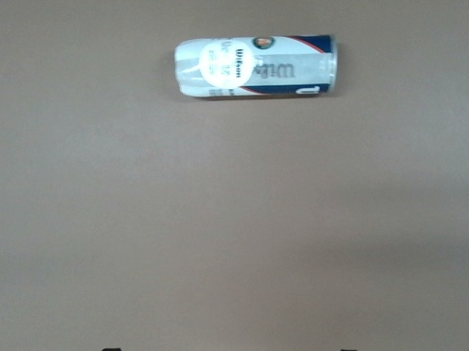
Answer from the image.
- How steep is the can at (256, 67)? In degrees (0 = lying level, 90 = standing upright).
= 0 deg
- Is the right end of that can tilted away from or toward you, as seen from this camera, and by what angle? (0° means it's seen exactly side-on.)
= 2 deg toward
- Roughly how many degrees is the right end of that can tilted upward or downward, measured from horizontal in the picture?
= 0 deg
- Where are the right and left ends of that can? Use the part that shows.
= (337, 67) and (175, 68)
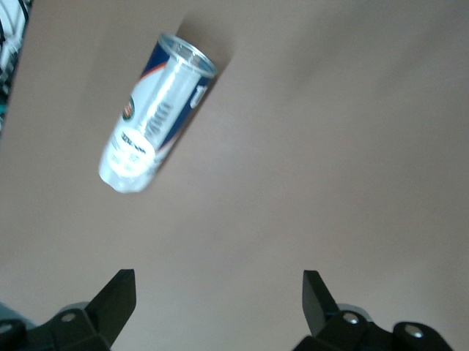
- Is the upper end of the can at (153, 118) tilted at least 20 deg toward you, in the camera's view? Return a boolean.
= True
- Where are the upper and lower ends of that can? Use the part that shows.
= (191, 45) and (117, 190)
